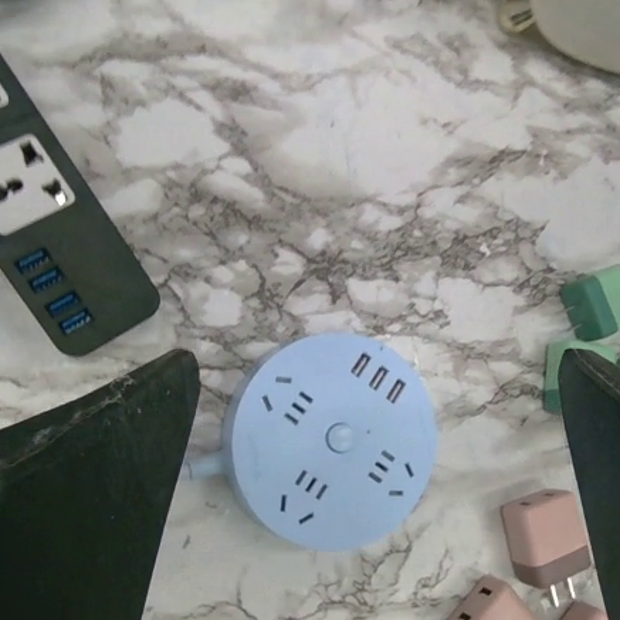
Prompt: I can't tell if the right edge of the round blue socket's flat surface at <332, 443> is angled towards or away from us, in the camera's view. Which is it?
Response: away

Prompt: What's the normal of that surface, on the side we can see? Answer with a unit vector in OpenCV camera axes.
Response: [0.27, -0.16, -0.95]

